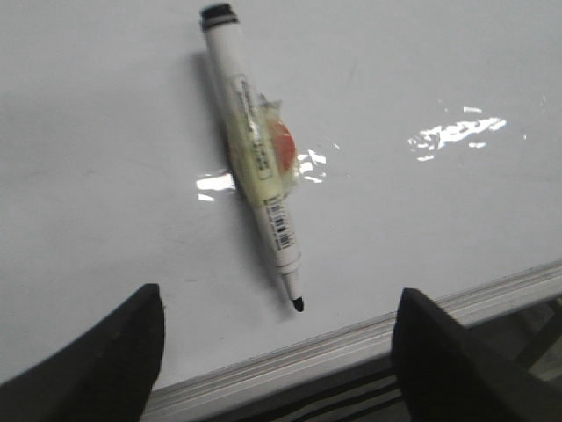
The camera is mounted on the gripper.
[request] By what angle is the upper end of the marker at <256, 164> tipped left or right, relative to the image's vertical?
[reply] 16° left.
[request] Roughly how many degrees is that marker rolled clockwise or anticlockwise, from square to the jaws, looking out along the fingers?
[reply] 18° anticlockwise.
